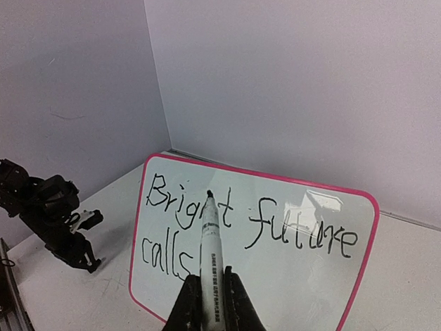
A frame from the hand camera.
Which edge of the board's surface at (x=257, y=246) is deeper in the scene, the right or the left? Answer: the left edge
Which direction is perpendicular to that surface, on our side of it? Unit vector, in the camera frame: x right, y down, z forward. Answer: [-0.49, -0.10, -0.87]
